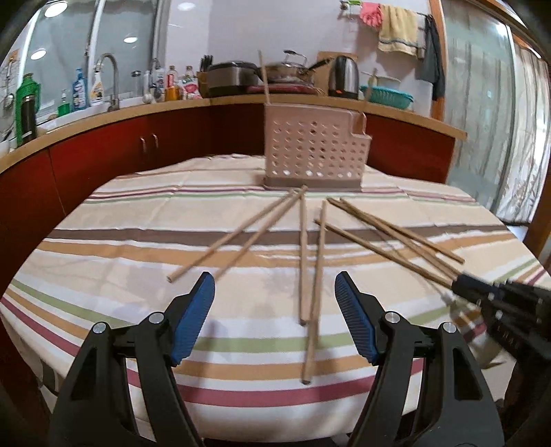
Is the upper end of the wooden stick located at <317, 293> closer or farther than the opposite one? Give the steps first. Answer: Ends: upper <323, 200>; lower <304, 384>
Axis, lower to upper (right, down, forward): x=0.21, y=-0.53, z=0.82
Result: Farther.
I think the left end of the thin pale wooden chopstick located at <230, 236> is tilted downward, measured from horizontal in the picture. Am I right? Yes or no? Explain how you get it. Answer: Ends: left <168, 282>; right <293, 191>
Result: Yes.
